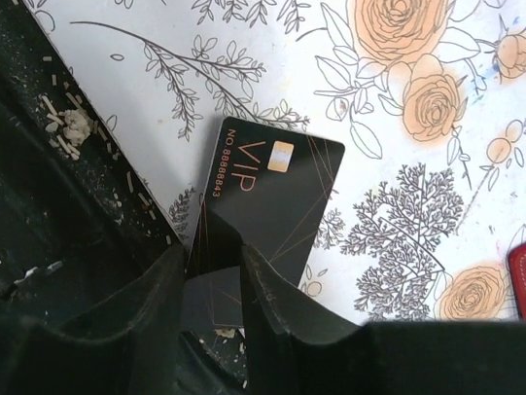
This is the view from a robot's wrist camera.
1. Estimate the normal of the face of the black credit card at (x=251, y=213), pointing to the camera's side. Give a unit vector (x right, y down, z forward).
[0.31, 0.34, -0.89]
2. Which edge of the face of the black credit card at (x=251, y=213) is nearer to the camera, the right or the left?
Left.
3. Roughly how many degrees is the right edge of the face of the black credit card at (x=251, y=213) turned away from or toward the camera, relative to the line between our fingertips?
12 degrees away.
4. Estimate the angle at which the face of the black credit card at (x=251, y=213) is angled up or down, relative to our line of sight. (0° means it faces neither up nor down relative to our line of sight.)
23 degrees down.
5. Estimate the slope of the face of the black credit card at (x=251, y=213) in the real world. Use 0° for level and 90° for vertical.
2 degrees.
